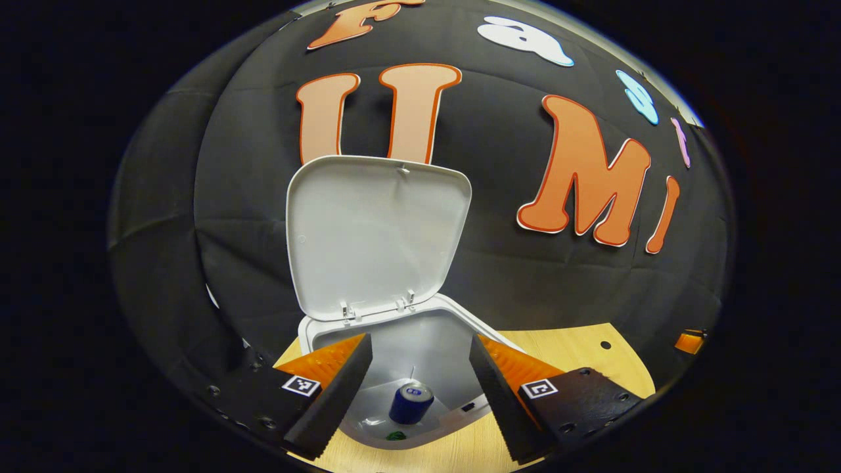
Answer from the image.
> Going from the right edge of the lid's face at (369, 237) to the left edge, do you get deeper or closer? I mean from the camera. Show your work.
Normal (right, down, forward): [0.55, 0.43, -0.72]
Result: closer
